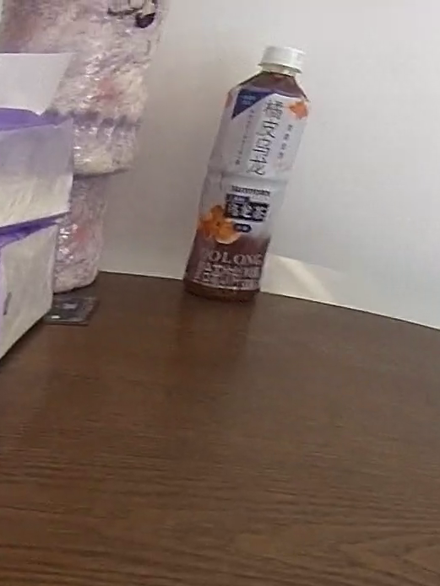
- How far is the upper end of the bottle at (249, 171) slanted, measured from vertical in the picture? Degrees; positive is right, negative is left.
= 15
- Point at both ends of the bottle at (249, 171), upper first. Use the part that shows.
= (287, 47) and (218, 299)
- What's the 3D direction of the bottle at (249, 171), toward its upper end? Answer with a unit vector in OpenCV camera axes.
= [0.17, -0.96, -0.24]
